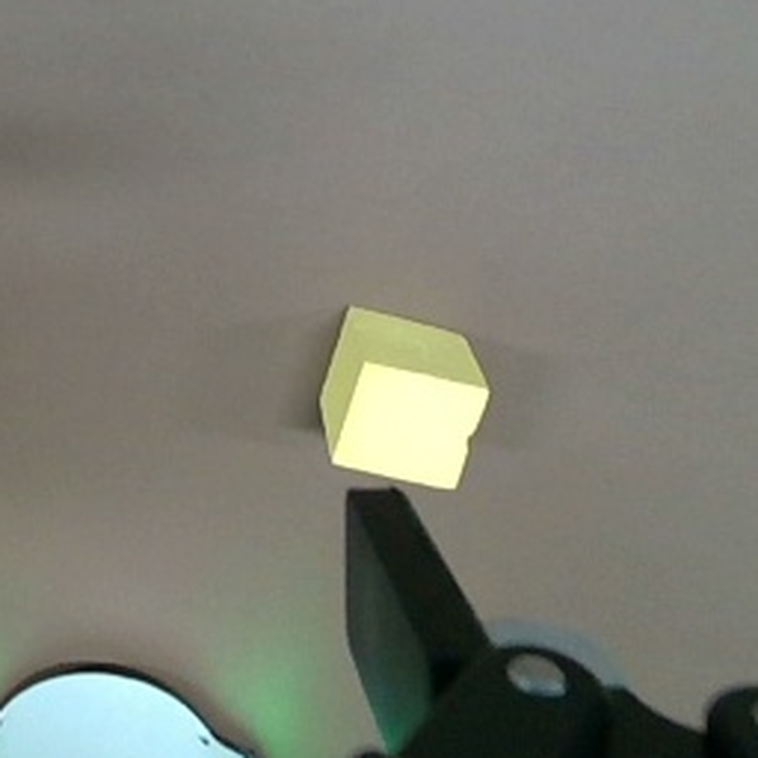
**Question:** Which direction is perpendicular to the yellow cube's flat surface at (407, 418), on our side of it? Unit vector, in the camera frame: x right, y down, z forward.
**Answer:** [0.12, 0.50, -0.86]

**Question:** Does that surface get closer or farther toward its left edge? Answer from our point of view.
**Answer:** closer

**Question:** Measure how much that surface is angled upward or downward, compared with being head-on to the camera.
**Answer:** 32 deg downward

